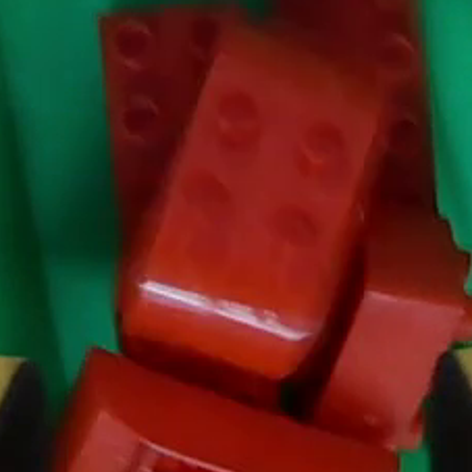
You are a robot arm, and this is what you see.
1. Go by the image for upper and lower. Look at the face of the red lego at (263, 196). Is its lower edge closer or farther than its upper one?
closer
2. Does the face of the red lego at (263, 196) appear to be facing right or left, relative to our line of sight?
right
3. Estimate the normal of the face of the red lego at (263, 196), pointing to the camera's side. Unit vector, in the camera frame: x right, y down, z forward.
(0.18, -0.12, -0.98)
